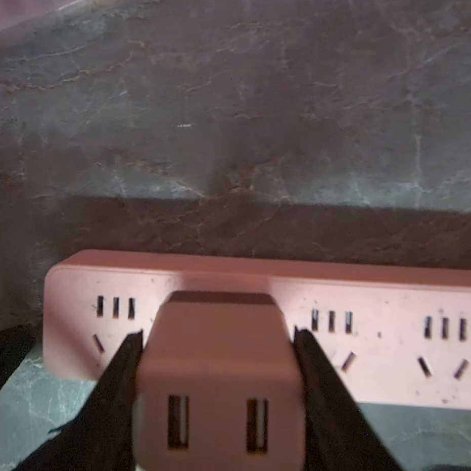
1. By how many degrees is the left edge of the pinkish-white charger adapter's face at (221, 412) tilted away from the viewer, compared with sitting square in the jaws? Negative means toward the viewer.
5
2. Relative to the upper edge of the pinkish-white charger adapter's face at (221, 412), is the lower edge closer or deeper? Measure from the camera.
deeper
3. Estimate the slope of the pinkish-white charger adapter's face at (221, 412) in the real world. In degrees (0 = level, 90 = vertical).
7 degrees
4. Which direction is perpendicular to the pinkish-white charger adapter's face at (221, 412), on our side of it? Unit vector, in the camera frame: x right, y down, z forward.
[-0.02, 0.12, -0.99]
